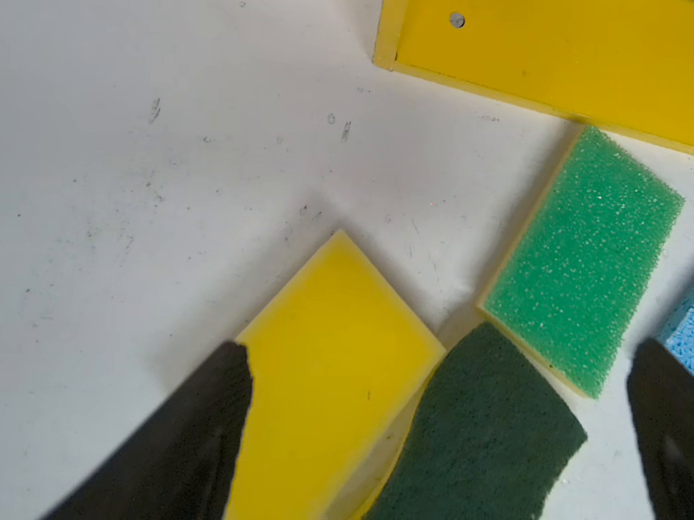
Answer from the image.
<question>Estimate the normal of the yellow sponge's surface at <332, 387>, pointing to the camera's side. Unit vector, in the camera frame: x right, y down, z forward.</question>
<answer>x=0.05, y=-0.05, z=-1.00</answer>
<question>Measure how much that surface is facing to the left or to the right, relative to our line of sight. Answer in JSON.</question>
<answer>{"direction": "right", "degrees": 2}</answer>
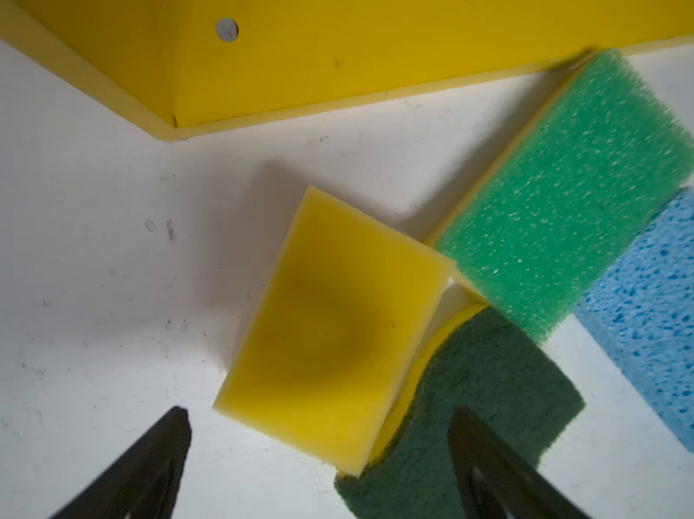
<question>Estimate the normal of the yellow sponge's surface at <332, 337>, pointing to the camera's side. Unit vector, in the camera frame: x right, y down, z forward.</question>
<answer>x=0.16, y=0.08, z=-0.98</answer>
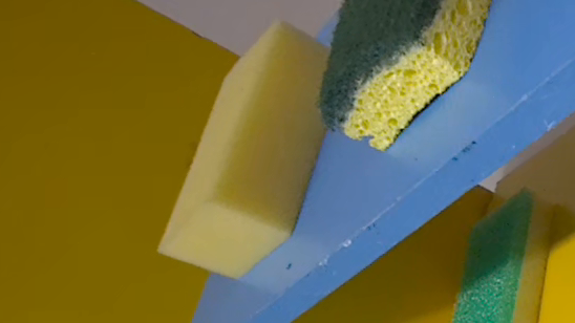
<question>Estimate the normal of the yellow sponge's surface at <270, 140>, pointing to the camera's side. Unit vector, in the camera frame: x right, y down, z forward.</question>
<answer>x=0.30, y=-0.39, z=-0.87</answer>
